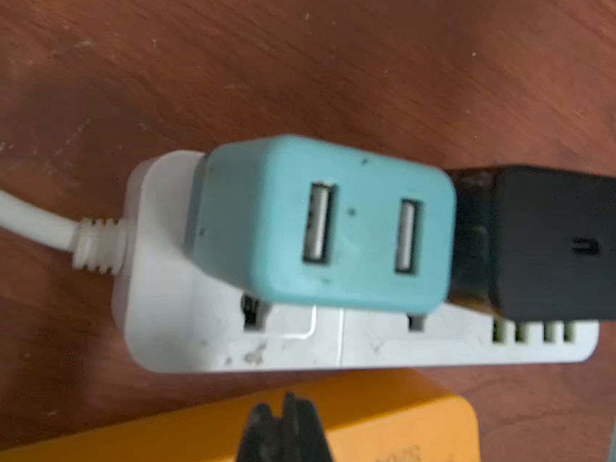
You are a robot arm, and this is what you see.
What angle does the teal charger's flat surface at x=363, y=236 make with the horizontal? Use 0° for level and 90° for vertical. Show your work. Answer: Normal (right, down, forward): [0.37, 0.08, -0.93]
Up: [0.42, 0.10, -0.90]
Result: 4 deg
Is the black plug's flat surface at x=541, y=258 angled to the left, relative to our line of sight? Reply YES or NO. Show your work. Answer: Normal (right, down, forward): [0.41, 0.09, -0.91]
Result: NO
